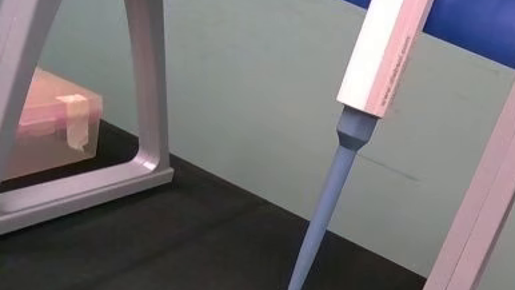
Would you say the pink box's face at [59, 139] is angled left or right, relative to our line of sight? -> Right
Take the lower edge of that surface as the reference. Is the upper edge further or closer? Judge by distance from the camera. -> Closer
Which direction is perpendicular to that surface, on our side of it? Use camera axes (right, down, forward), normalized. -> (0.80, 0.42, -0.42)
